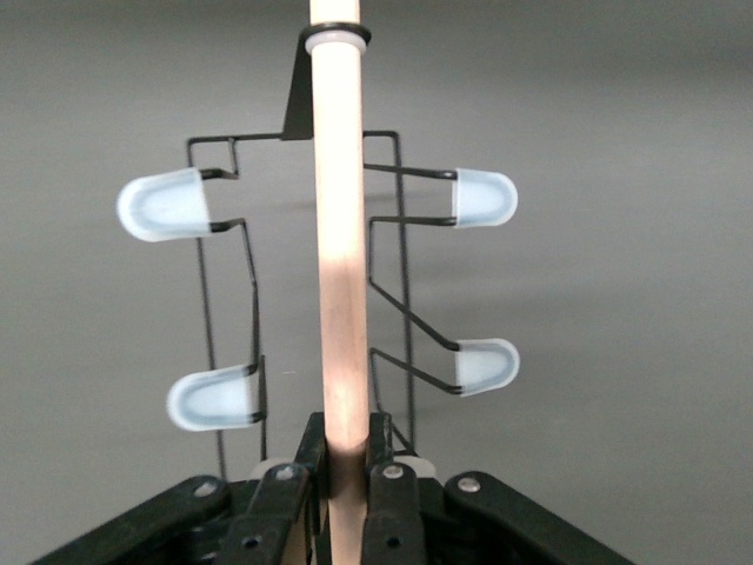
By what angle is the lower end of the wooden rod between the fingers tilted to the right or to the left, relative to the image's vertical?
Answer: right by 2°
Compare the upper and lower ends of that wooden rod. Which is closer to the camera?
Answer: upper
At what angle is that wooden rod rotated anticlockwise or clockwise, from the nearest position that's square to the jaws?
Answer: 0°
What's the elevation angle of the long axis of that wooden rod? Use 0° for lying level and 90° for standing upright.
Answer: 1°
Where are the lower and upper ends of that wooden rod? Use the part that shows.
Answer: <349, 564> and <335, 41>
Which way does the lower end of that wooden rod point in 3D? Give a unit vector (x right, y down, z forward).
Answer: x=0.02, y=0.99, z=0.12
